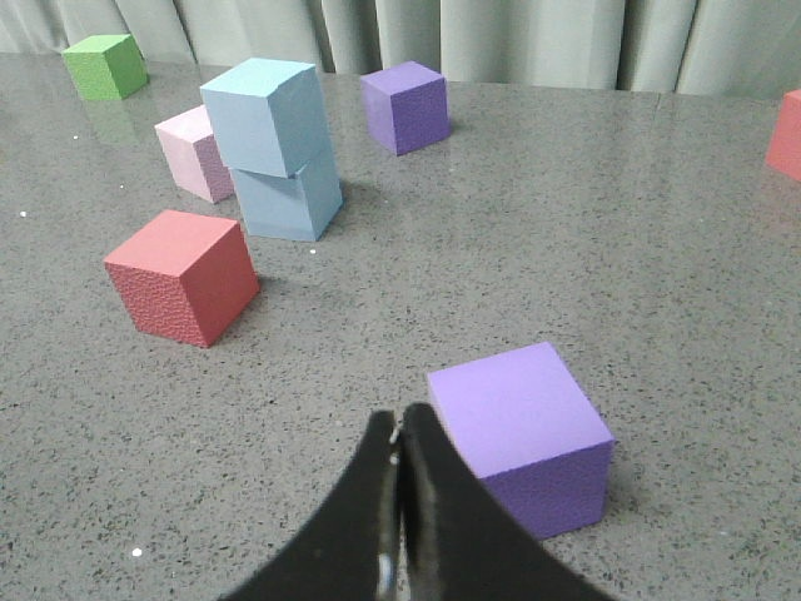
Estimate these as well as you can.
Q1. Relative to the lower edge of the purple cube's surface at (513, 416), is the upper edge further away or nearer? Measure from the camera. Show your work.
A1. Normal (right, down, forward): x=-0.10, y=-0.75, z=-0.65
Result: further away

